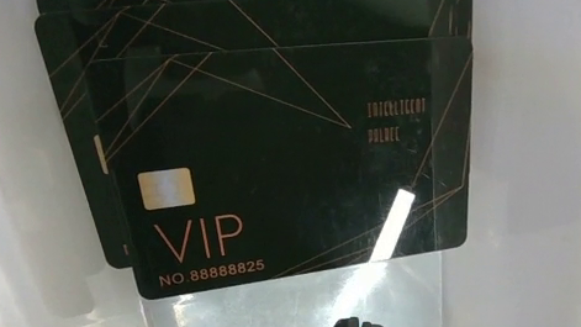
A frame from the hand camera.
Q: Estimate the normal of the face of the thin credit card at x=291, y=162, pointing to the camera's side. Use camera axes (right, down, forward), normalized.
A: (0.17, 0.22, -0.96)
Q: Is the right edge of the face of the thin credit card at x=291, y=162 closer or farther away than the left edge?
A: Farther away
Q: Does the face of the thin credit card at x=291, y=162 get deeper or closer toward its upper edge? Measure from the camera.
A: Closer
